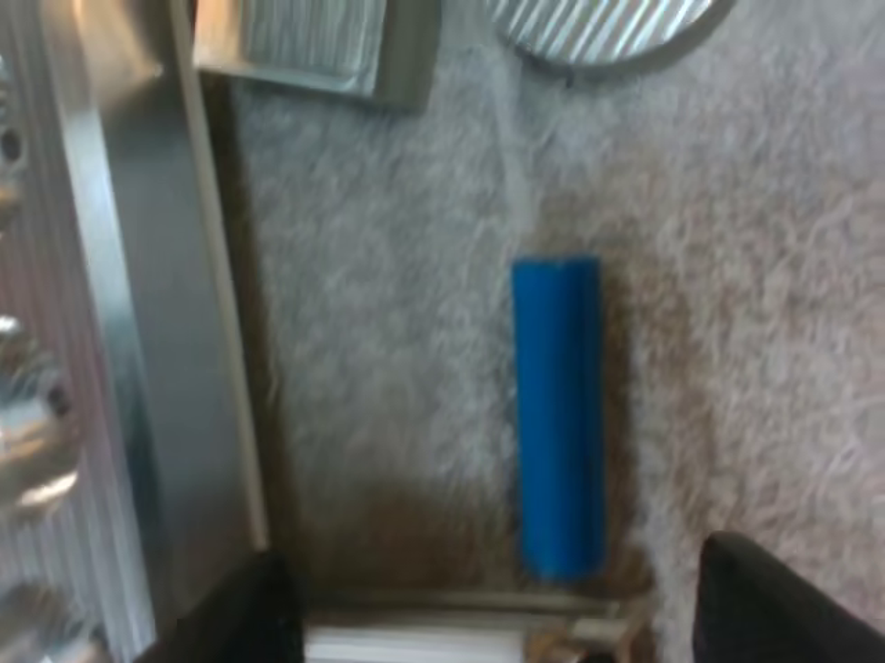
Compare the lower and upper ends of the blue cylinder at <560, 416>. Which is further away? lower
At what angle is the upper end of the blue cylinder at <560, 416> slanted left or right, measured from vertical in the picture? left by 2 deg
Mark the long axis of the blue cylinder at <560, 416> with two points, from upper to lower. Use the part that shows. <554, 257> and <566, 580>
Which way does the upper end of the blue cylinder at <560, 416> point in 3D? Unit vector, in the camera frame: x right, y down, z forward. x=-0.06, y=-0.99, z=-0.15
